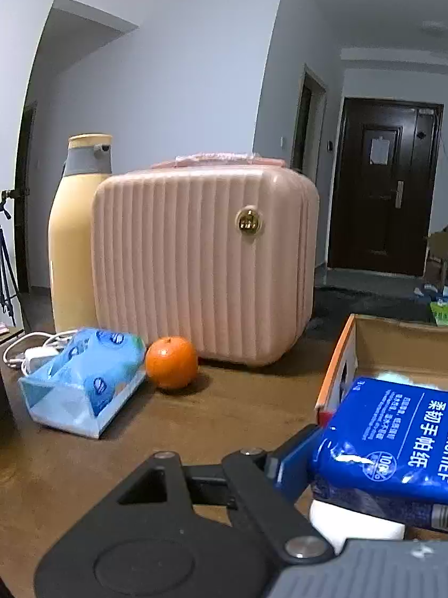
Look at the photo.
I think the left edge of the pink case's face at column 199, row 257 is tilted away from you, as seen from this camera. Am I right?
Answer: Yep.
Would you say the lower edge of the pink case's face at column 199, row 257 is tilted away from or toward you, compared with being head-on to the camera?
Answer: Away from me.
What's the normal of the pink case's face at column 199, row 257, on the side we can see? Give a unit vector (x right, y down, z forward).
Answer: [-0.43, 0.25, -0.87]
